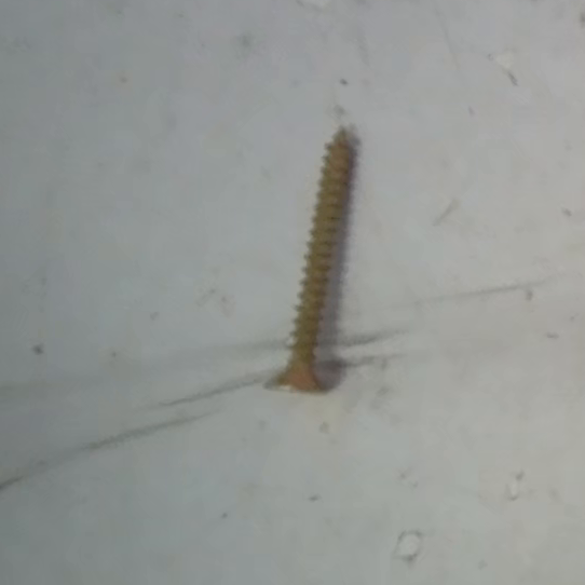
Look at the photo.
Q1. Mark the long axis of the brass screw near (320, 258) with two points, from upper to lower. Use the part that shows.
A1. (345, 127) and (295, 391)

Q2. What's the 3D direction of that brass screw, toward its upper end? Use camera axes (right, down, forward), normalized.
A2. (0.18, -0.97, 0.16)

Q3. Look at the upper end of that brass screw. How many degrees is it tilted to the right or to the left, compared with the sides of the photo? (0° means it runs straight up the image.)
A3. right by 11 deg

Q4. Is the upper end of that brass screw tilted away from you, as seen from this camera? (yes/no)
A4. yes

